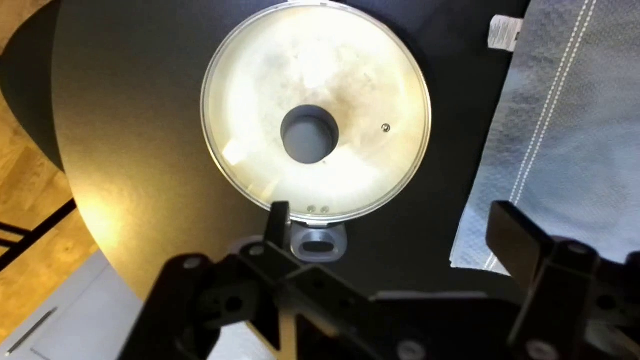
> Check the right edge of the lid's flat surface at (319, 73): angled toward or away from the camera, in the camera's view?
Toward
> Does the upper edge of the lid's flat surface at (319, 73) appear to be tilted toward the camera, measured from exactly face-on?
Yes
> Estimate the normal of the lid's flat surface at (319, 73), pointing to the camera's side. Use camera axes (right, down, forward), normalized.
x=-0.14, y=0.45, z=-0.88
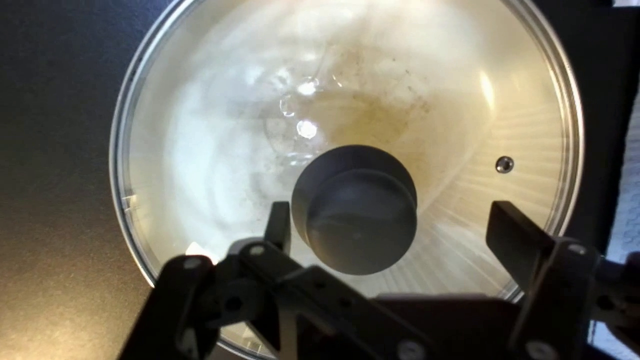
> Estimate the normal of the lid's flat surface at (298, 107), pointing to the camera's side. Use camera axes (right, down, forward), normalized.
x=0.01, y=0.28, z=-0.96
